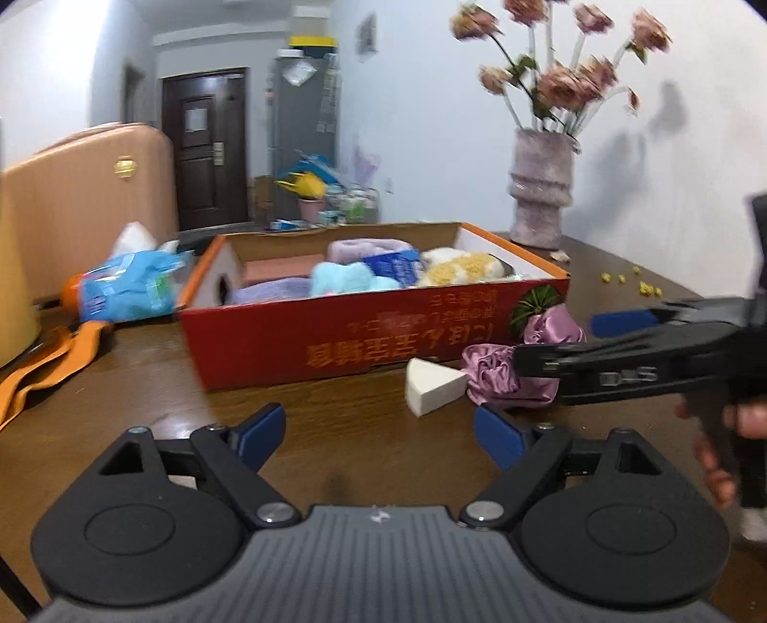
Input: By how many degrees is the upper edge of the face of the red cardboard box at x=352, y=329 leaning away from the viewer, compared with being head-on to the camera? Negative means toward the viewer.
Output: -31
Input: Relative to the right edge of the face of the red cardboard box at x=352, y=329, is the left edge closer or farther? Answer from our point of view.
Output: Closer.
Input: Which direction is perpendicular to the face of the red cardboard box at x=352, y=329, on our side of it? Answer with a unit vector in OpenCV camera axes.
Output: (0.28, 0.47, -0.84)
